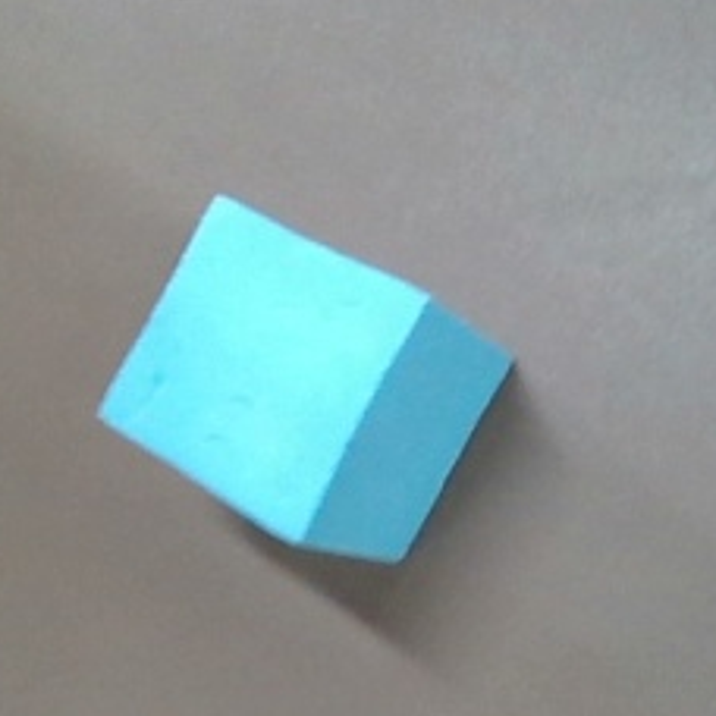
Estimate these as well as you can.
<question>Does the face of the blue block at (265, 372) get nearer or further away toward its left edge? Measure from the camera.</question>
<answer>further away</answer>
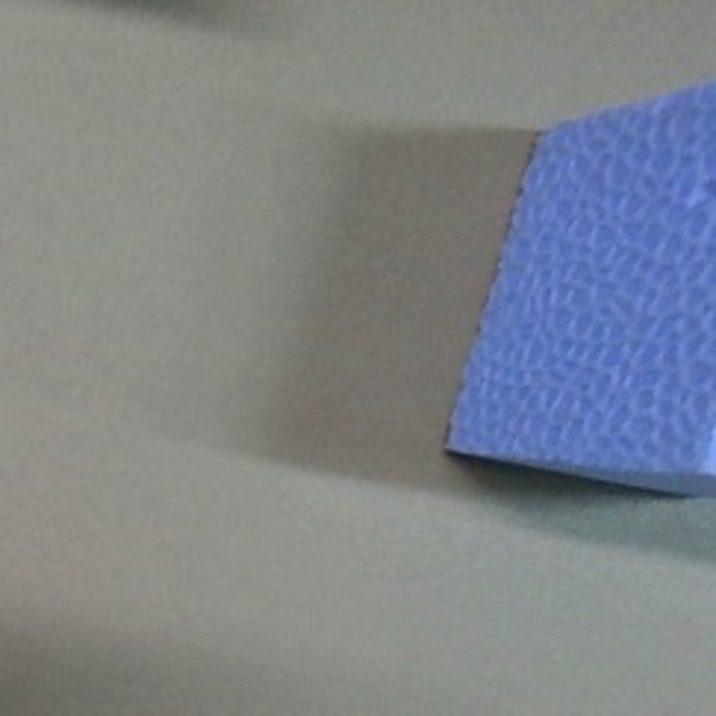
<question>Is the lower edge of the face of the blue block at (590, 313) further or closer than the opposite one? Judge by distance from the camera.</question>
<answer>closer</answer>
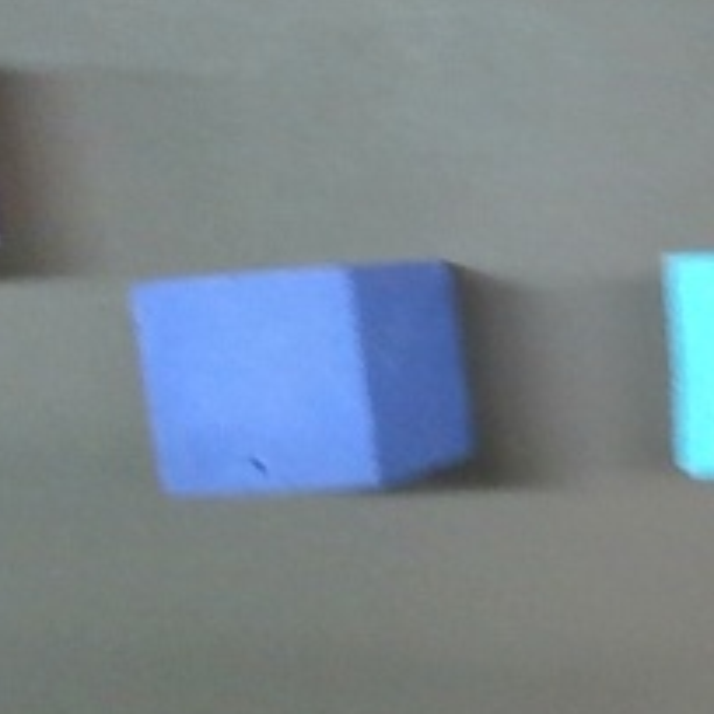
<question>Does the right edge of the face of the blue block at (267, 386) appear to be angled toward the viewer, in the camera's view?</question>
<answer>yes</answer>
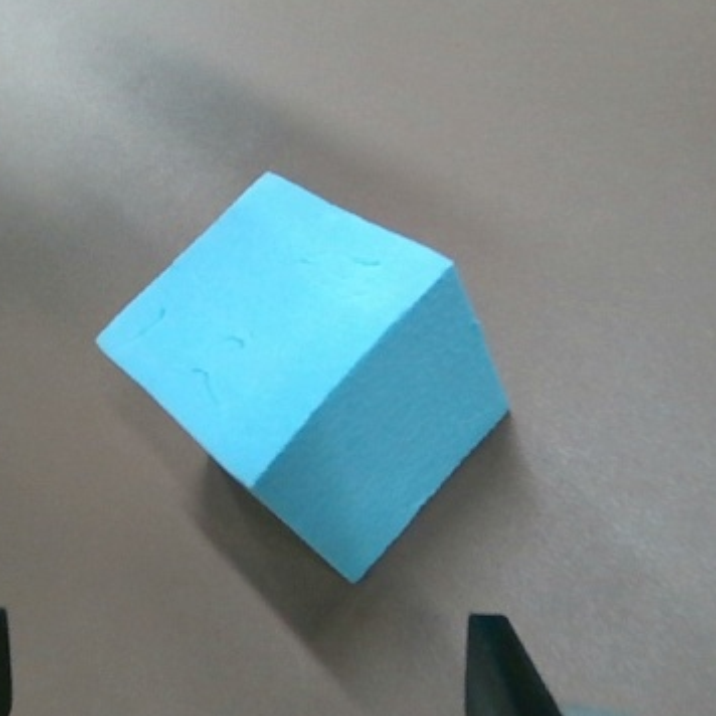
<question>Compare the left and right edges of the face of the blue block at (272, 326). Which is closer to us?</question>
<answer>the right edge</answer>
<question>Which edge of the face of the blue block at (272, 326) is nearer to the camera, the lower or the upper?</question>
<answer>the lower edge</answer>
